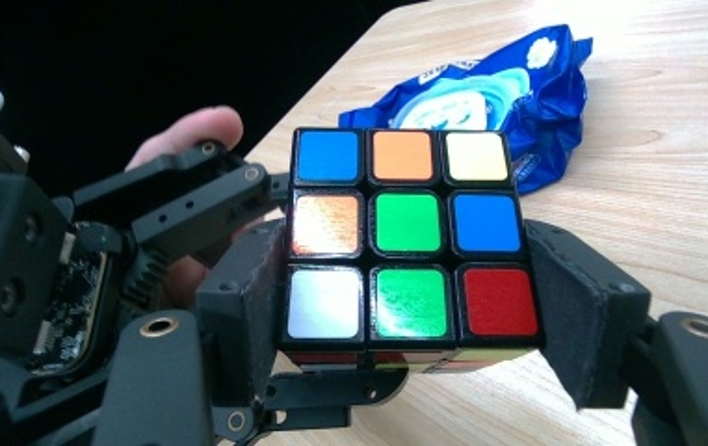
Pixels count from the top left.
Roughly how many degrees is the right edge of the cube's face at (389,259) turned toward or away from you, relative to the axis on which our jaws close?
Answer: 3 degrees away
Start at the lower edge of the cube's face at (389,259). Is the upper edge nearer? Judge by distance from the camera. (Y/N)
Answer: N
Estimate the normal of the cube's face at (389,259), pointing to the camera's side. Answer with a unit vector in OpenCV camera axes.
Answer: [0.02, -0.43, -0.90]
